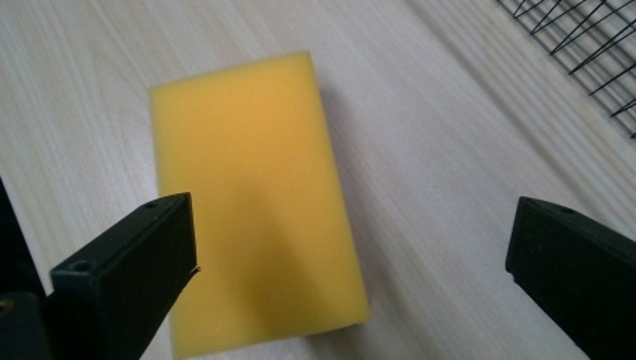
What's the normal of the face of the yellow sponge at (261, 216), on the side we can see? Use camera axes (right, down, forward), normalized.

(-0.08, -0.23, -0.97)

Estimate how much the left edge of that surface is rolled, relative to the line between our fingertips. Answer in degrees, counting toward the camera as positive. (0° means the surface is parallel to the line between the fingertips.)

-5

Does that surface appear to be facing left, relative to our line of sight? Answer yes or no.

yes

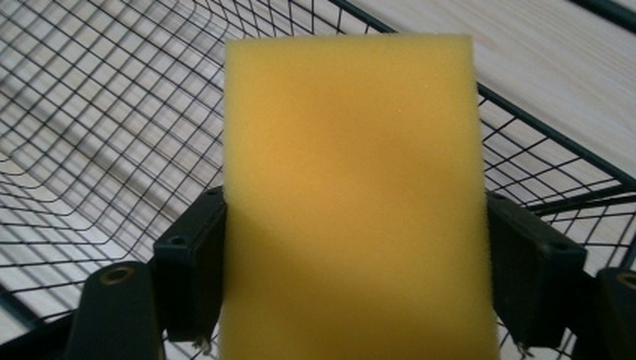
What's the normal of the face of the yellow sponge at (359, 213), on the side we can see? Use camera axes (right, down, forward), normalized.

(0.01, -0.08, -1.00)

